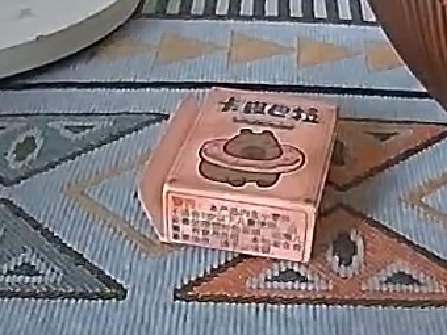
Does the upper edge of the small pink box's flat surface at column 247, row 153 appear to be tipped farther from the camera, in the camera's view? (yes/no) yes
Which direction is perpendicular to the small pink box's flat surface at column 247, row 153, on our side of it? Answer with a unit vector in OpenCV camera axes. x=0.00, y=-0.82, z=-0.57
